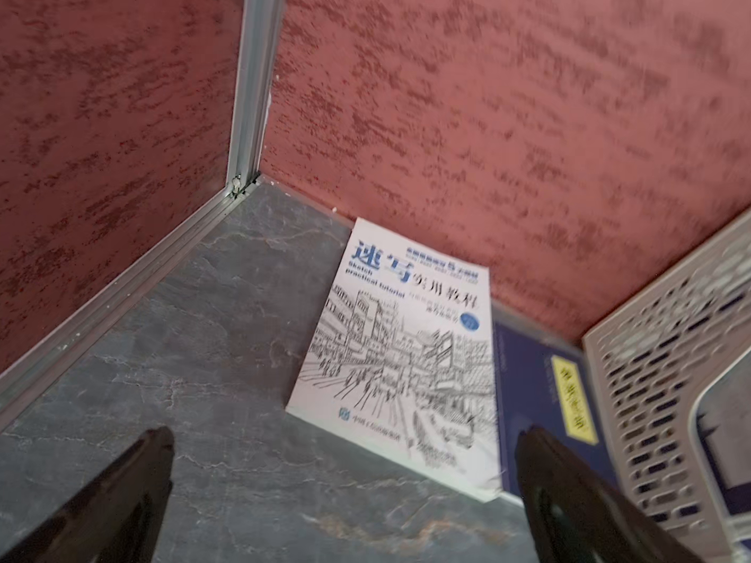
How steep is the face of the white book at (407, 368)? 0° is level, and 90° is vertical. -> 2 degrees
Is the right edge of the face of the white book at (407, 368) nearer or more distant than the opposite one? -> More distant
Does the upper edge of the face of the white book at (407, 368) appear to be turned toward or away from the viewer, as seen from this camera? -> Away from the viewer
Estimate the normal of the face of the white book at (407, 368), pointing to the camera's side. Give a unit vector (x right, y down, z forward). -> [0.34, -0.62, -0.71]
